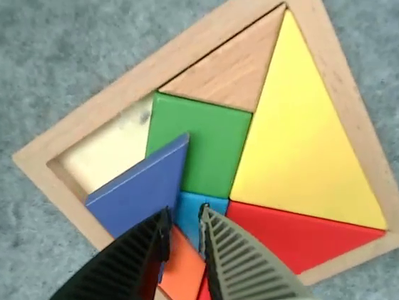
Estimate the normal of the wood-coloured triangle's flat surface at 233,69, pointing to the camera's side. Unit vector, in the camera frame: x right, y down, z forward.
x=0.02, y=0.35, z=-0.94
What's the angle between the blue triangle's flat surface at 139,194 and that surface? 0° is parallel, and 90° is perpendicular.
9 deg
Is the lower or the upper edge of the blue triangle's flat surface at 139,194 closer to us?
Upper
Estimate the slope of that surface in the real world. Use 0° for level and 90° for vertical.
9 deg
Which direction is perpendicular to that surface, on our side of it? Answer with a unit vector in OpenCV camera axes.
x=-0.07, y=0.47, z=-0.88
